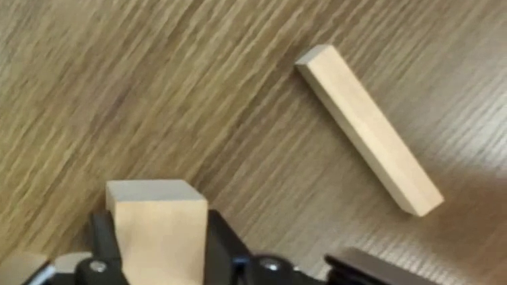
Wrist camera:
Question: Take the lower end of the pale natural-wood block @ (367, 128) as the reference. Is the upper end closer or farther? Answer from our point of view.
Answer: closer

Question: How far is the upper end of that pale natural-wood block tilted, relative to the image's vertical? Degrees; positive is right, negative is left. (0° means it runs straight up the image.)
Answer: -35

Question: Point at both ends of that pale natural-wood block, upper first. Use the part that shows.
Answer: (312, 49) and (427, 213)

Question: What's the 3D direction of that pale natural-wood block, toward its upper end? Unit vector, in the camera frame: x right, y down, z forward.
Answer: [-0.56, -0.76, -0.32]

